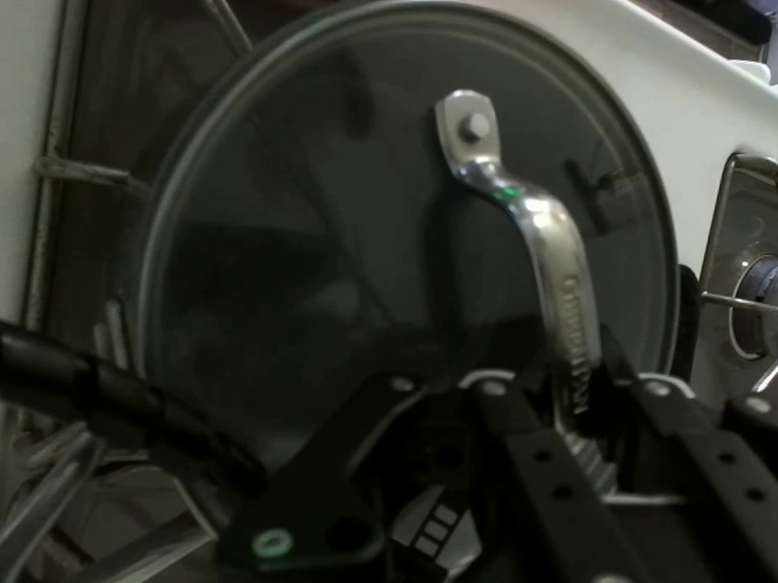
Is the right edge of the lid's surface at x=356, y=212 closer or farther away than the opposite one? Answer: Farther away.
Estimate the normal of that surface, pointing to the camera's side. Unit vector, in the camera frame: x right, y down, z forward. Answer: (0.30, 0.13, -0.94)
